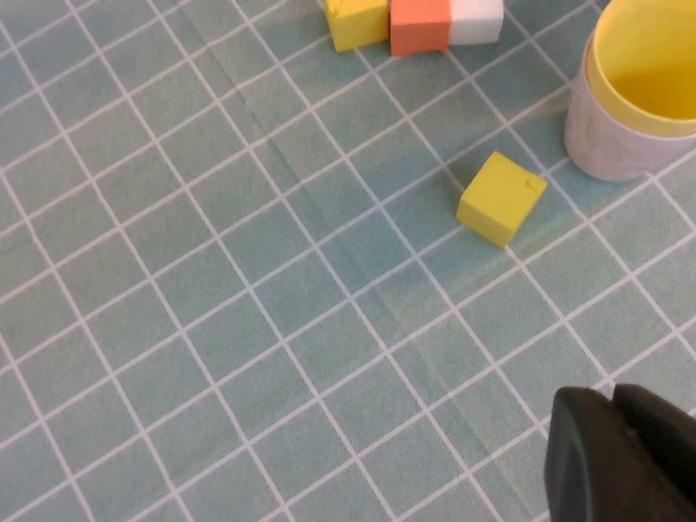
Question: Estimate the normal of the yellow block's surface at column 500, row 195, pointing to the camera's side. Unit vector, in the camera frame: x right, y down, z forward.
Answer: [-0.10, -0.24, -0.97]

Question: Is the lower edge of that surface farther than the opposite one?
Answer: No

